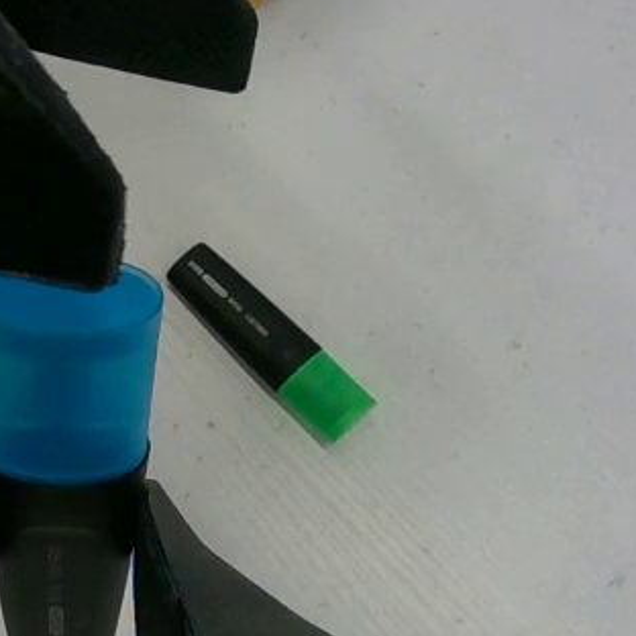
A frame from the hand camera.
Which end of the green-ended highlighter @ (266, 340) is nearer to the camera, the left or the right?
The right end
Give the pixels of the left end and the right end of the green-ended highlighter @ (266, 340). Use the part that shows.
(181, 257) and (353, 425)
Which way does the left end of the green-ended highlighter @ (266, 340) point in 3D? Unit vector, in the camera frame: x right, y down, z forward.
(-0.71, -0.69, 0.17)
